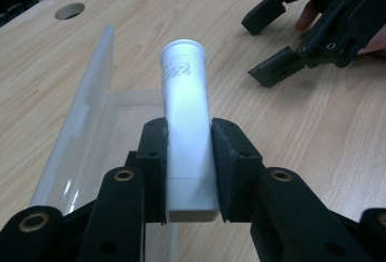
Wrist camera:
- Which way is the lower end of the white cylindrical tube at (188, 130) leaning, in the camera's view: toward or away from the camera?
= Toward.
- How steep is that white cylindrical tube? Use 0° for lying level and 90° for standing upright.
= 7 degrees.
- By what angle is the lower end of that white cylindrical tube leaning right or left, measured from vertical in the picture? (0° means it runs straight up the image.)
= Right by 4 degrees.
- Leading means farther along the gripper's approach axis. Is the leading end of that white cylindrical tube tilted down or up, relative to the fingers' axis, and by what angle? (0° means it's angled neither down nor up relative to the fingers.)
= Up by 44 degrees.
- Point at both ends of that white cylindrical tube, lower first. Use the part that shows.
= (195, 221) and (181, 39)
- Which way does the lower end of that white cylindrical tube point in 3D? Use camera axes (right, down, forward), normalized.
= x=0.08, y=0.88, z=-0.47
